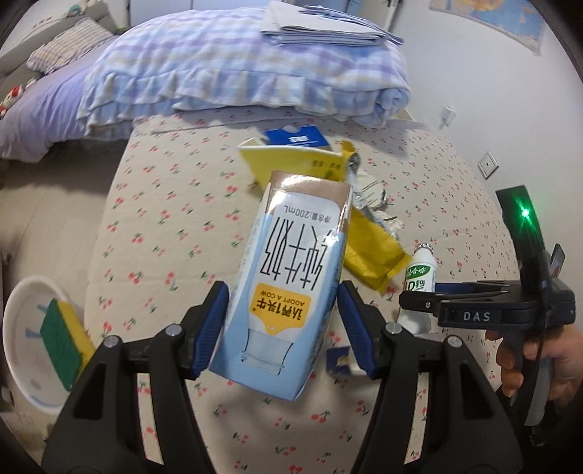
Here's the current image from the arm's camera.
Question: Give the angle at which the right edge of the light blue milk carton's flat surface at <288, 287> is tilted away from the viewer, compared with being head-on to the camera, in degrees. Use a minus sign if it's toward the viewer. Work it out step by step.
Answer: Normal (right, down, forward): x=-0.06, y=-0.30, z=-0.95
Result: -4

